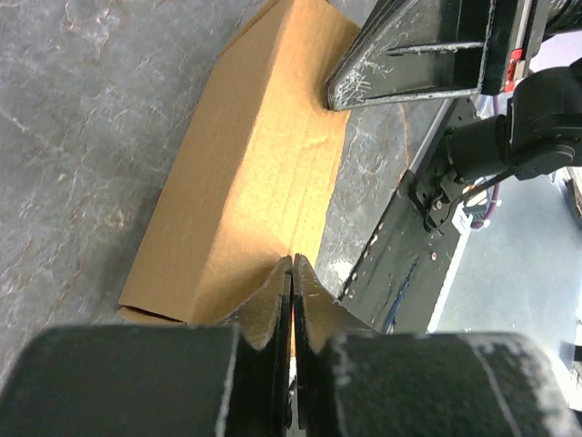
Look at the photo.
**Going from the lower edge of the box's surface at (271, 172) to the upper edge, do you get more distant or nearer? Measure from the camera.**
More distant

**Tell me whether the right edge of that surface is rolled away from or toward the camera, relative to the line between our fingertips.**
Away

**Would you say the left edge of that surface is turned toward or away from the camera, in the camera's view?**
Toward

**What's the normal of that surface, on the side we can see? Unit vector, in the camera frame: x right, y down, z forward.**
(0.54, -0.11, -0.83)

